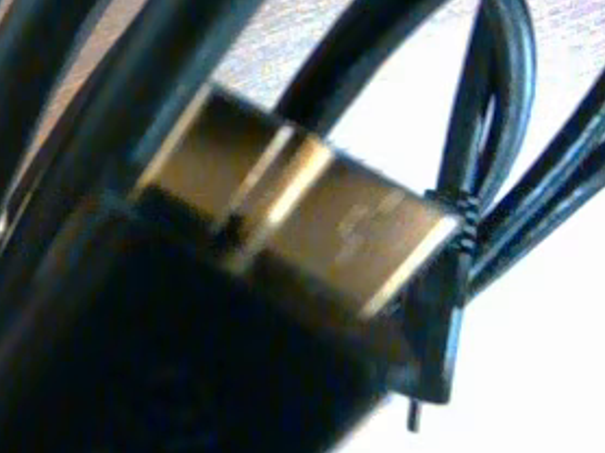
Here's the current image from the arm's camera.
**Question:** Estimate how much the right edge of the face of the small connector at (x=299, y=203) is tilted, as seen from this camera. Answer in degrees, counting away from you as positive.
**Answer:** 14

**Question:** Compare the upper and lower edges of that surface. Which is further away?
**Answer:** the lower edge

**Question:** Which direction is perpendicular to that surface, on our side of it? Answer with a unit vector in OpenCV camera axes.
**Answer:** (0.25, 0.17, -0.95)

